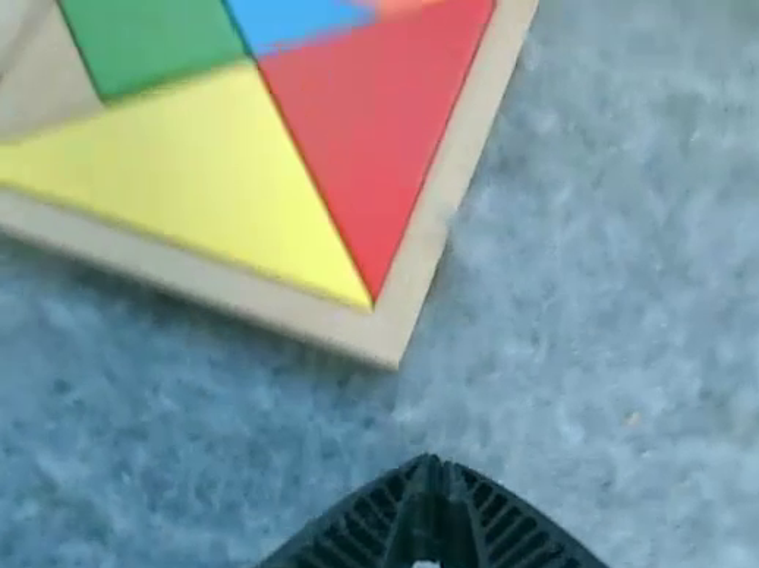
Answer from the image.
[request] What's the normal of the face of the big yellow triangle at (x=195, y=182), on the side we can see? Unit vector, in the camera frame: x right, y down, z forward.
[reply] (-0.03, -0.32, -0.95)
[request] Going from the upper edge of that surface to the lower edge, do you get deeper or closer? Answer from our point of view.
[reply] closer
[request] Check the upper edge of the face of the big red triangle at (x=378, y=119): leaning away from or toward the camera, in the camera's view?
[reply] away from the camera
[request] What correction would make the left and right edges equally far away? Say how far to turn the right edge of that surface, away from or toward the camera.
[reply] turn it toward the camera by 1 degree
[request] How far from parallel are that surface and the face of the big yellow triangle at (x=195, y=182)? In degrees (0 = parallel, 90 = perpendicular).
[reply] 1 degree
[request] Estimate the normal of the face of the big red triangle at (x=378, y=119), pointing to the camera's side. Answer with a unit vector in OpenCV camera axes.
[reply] (0.00, -0.32, -0.95)
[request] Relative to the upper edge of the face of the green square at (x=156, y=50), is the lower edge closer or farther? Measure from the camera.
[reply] closer
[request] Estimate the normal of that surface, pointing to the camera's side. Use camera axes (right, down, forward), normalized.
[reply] (-0.02, -0.31, -0.95)
